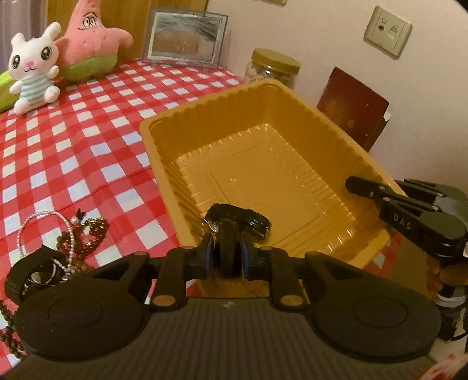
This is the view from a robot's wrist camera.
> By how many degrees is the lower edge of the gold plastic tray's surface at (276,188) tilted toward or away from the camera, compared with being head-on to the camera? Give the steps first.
Normal (right, down, forward): x=-0.02, y=-0.54, z=-0.84
Result: 33 deg toward
